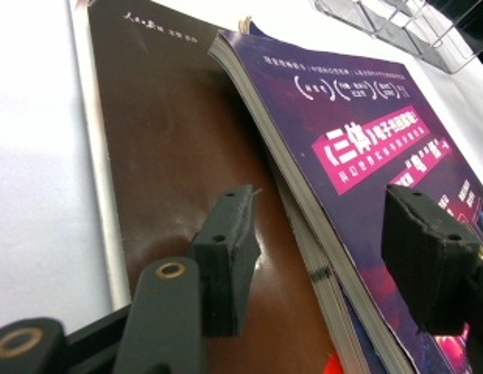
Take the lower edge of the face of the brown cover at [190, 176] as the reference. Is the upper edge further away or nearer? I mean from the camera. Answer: Further away
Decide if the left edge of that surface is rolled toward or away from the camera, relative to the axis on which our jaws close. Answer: Toward the camera
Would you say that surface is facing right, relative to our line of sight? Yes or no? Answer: Yes
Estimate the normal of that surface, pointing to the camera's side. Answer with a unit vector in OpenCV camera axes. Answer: x=0.48, y=-0.48, z=-0.73
